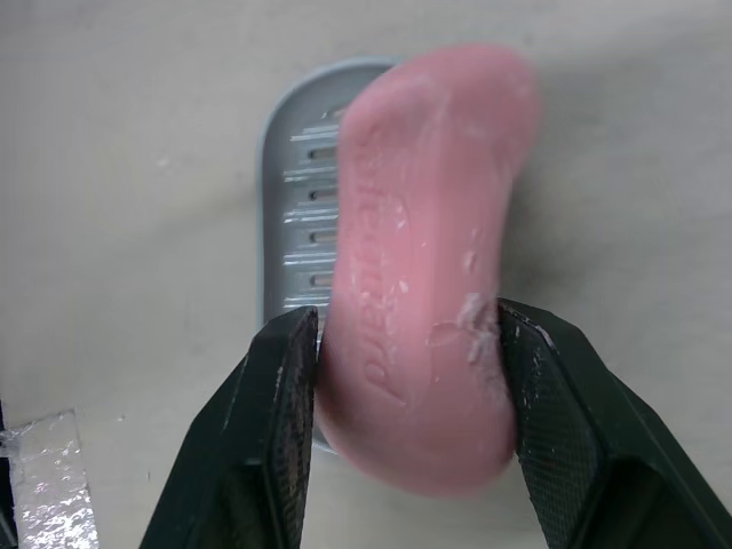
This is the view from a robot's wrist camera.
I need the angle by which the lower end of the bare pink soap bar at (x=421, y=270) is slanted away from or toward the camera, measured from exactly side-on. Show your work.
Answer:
Ends: lower (x=409, y=492); upper (x=433, y=44)
Axis, upper to lower (right, down, forward): [-0.06, 0.99, -0.08]
Result: 7 degrees toward
